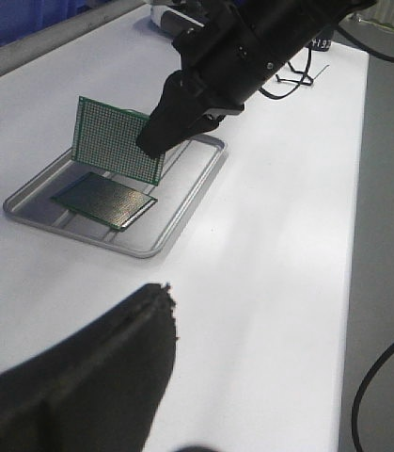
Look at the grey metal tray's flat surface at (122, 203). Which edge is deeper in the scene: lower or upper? the upper edge
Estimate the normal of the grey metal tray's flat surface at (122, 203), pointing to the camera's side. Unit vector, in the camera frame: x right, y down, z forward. [0.11, -0.75, -0.65]
